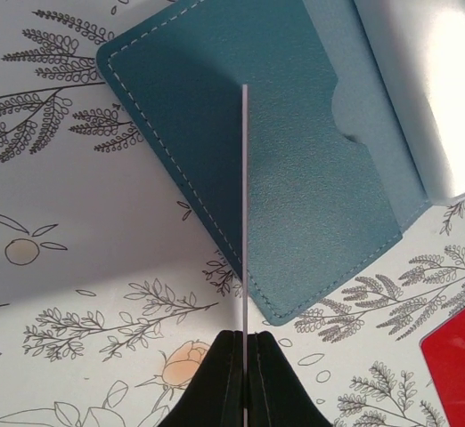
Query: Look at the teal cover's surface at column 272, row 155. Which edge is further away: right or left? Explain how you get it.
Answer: Normal (right, down, forward): [0.29, 0.24, -0.93]
Result: right
